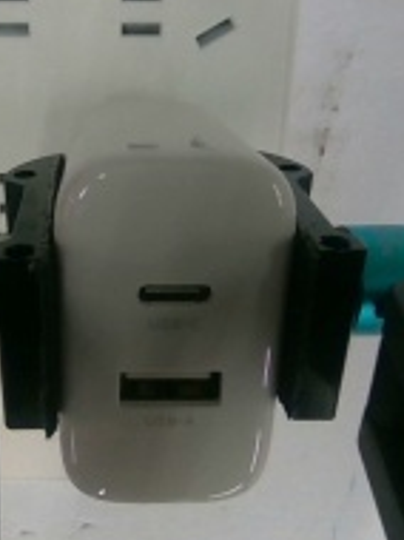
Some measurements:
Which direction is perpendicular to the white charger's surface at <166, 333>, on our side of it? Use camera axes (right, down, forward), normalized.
x=0.15, y=0.36, z=-0.92

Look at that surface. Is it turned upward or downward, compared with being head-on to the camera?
down

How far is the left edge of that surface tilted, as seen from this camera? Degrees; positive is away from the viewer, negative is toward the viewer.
-6

